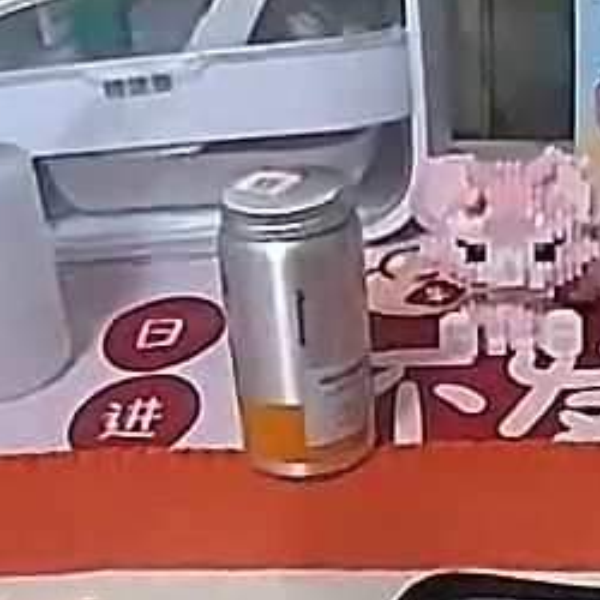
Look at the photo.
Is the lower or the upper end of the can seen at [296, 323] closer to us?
the upper end
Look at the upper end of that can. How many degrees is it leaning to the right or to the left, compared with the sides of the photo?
5° to the left
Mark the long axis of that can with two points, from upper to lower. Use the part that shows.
[283, 168] and [310, 479]
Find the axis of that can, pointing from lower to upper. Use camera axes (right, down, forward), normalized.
x=-0.09, y=-0.92, z=-0.38
